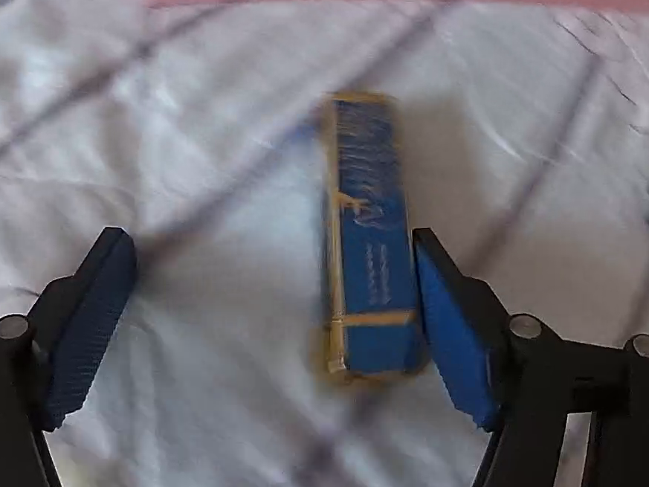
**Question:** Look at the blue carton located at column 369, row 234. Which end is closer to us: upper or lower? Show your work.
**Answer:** Ends: upper column 354, row 91; lower column 377, row 376
Axis, lower to upper (right, down, forward): [-0.03, -0.90, 0.43]
Result: lower

